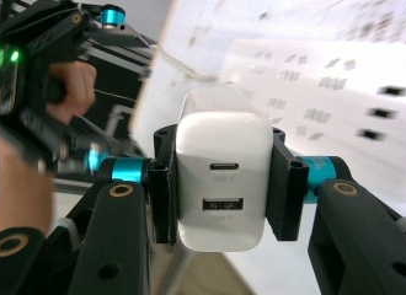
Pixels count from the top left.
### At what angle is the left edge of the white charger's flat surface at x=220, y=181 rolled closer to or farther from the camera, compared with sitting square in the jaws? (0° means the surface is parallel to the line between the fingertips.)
2 degrees farther

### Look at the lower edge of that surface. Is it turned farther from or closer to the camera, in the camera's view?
Farther

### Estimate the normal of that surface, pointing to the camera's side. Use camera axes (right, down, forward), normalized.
x=0.02, y=0.27, z=-0.96

